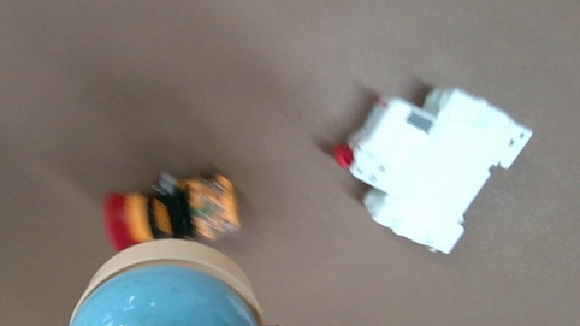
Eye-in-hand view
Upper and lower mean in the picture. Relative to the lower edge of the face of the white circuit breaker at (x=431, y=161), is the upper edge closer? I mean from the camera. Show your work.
Normal (right, down, forward): x=-0.01, y=0.17, z=-0.98
Result: yes
